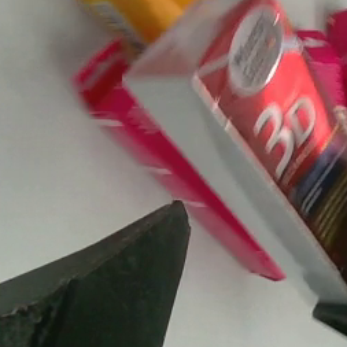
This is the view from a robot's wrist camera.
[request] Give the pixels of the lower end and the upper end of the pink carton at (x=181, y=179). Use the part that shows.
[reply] (x=277, y=283) and (x=78, y=66)
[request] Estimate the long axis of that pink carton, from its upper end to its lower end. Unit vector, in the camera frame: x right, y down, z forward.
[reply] [0.59, 0.66, 0.46]
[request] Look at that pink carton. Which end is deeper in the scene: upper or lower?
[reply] The lower end
